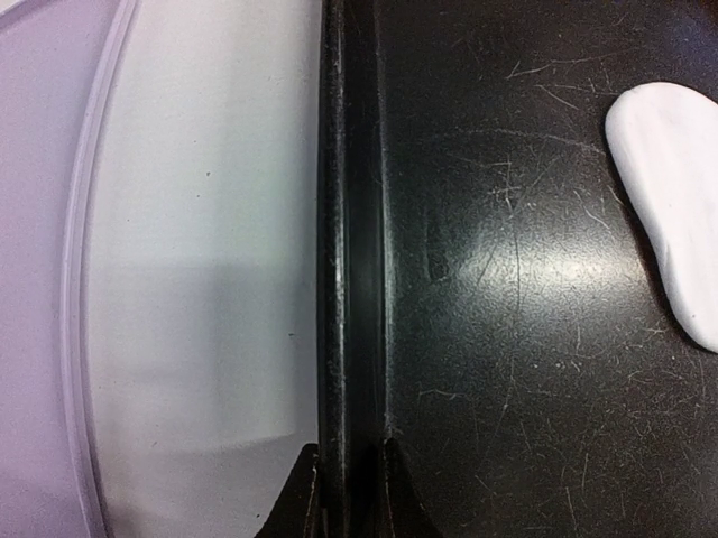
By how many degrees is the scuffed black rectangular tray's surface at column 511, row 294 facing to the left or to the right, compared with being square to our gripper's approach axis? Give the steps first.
Normal (right, down, forward): (-0.08, -0.09, -0.99)
Fingers: (-0.02, -0.44, 0.90)
Result: 7 degrees left
